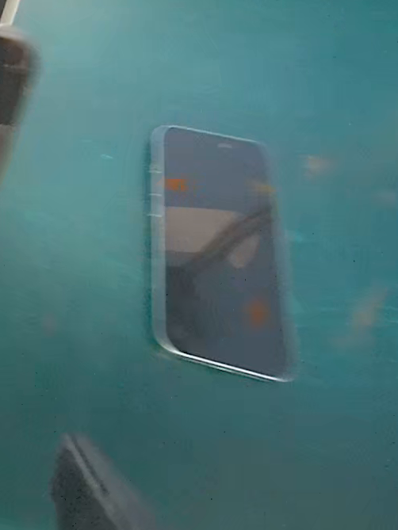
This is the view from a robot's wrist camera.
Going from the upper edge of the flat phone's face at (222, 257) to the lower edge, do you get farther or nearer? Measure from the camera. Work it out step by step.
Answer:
Normal (right, down, forward): x=0.47, y=-0.37, z=-0.80
Result: Nearer
